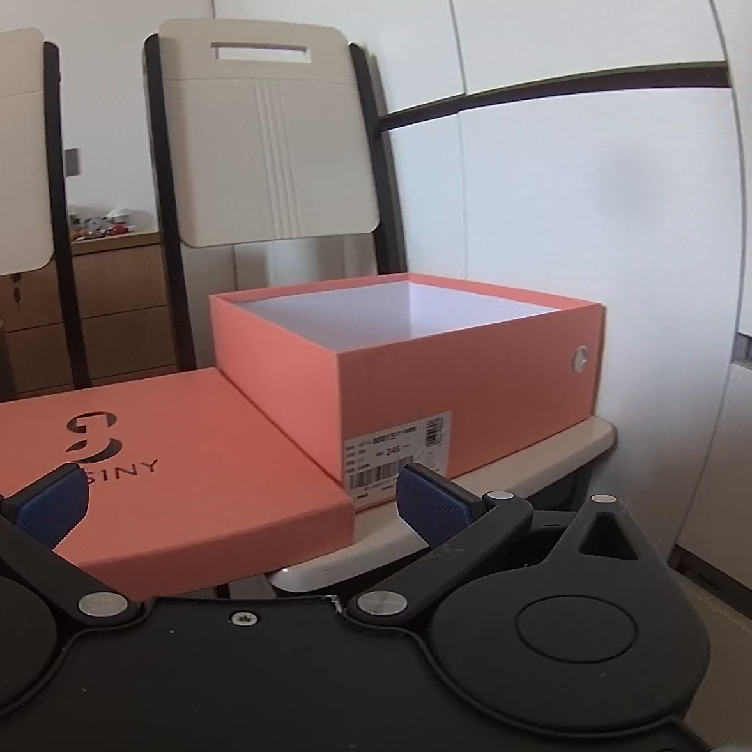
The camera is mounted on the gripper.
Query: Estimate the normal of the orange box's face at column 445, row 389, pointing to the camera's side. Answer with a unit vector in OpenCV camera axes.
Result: [0.54, 0.25, -0.80]
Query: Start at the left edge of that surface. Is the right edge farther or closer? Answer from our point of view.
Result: farther
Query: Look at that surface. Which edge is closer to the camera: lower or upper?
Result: upper
